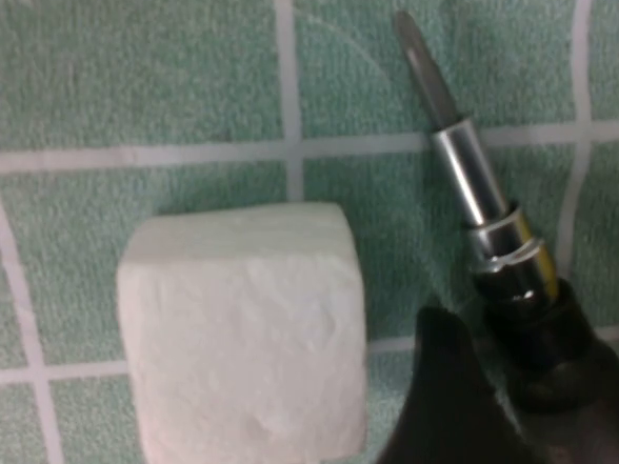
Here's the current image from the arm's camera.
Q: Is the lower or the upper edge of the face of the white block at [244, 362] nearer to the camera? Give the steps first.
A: Normal (right, down, forward): x=0.07, y=0.26, z=-0.96
Result: upper
